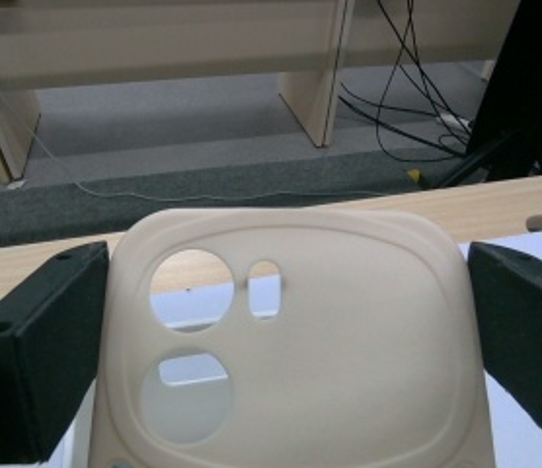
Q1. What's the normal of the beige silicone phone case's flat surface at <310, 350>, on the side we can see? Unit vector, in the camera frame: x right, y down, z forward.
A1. [0.05, -0.12, -0.99]

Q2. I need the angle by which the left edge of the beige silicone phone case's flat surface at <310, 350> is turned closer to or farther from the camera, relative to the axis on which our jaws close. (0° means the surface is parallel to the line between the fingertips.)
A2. 0°.

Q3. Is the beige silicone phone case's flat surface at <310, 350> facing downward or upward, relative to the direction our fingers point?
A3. Up.

